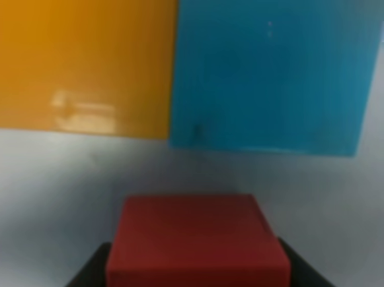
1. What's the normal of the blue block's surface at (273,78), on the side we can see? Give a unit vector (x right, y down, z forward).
x=0.06, y=0.22, z=-0.97
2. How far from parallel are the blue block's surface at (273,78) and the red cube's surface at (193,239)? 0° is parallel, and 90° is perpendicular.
81°
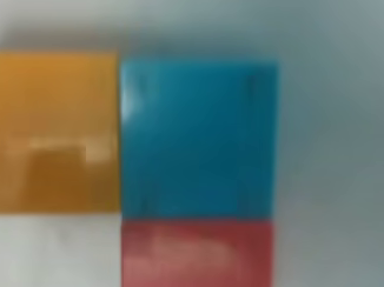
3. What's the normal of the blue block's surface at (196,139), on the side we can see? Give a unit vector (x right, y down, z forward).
x=0.03, y=0.12, z=-0.99
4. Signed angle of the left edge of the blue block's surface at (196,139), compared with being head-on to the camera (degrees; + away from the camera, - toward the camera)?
-2
